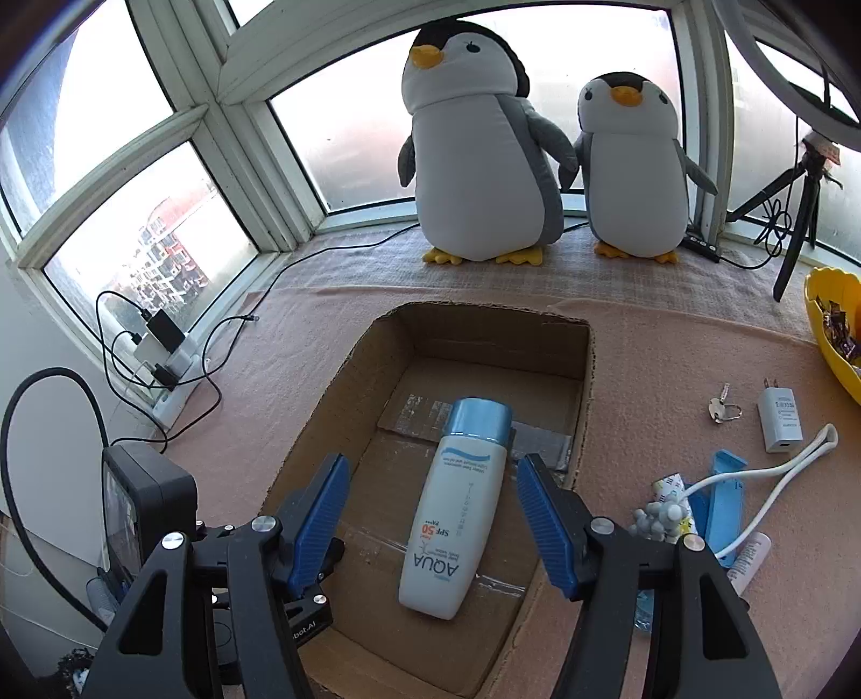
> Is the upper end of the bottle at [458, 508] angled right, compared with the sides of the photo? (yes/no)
yes
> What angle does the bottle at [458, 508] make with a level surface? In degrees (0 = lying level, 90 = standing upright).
6°
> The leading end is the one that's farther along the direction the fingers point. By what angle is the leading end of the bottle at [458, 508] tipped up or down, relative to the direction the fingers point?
up by 47°
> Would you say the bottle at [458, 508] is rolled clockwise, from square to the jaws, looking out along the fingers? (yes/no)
yes
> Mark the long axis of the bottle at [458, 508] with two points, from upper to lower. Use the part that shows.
[487, 398] and [425, 615]
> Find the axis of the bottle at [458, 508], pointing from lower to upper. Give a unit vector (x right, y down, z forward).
[0.29, -0.81, 0.51]
